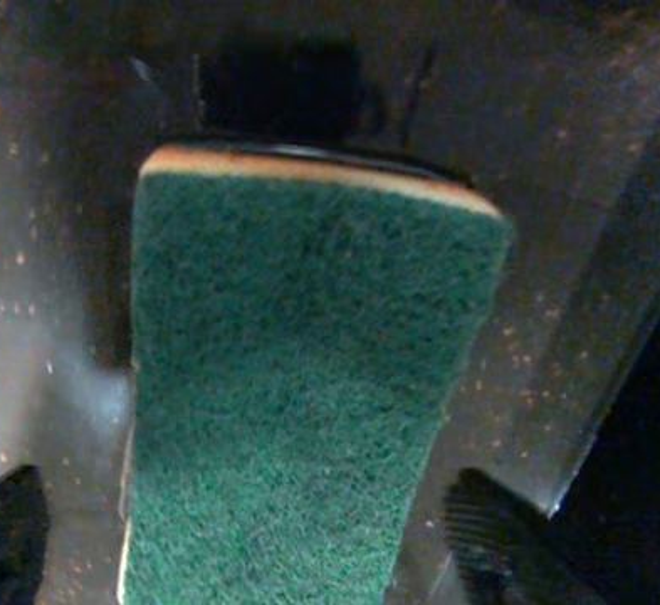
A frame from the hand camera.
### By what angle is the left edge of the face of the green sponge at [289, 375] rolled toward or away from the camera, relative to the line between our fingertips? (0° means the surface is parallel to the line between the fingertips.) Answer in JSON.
{"direction": "none", "degrees": 0}

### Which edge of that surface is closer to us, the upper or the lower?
Upper.

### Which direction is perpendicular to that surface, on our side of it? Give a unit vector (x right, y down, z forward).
(0.13, 0.33, -0.93)

